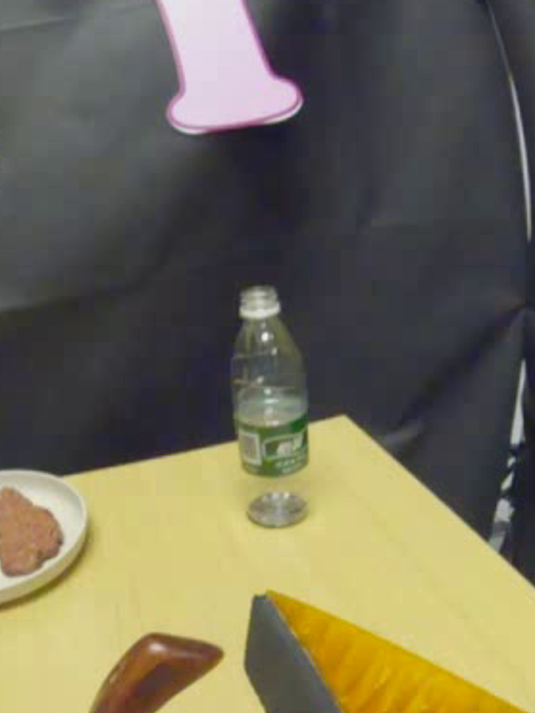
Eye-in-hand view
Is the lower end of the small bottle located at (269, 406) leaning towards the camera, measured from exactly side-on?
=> no
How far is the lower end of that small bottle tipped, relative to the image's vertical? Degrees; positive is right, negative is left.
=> 4
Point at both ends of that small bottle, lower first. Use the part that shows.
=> (275, 526) and (257, 286)
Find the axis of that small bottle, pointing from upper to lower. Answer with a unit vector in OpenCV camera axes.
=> [0.08, 0.98, 0.20]
